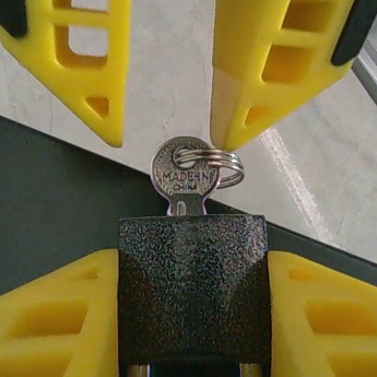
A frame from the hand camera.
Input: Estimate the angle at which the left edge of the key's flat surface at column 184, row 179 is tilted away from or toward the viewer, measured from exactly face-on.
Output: 1° toward the viewer
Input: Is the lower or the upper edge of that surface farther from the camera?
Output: the upper edge
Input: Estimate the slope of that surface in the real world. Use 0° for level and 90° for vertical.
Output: 1°
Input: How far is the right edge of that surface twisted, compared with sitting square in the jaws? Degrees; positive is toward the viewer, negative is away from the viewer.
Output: -2
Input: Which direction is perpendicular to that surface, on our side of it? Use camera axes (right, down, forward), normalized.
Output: x=0.03, y=-0.30, z=-0.95
